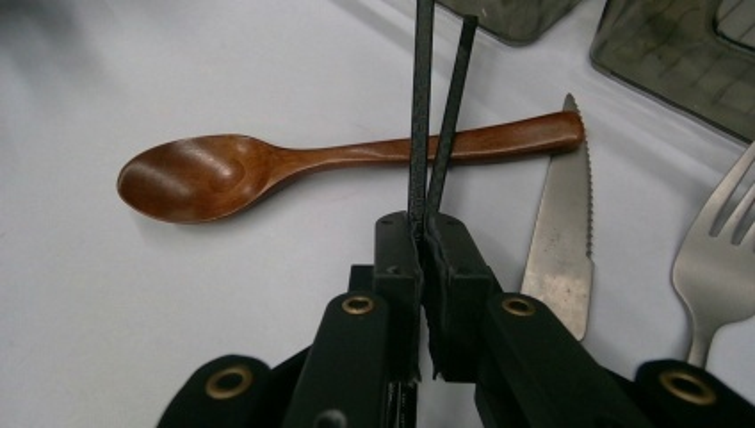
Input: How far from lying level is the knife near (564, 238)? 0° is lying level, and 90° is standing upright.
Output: 0 degrees
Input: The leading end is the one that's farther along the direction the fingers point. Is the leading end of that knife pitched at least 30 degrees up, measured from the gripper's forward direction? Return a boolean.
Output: true
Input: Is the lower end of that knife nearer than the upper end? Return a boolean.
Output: true
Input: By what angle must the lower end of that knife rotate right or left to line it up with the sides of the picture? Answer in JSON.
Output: {"turn": "right", "degrees": 4}
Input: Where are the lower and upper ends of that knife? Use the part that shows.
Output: (558, 336) and (570, 142)
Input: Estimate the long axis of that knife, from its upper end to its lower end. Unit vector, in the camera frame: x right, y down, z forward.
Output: x=-0.24, y=0.89, z=-0.38
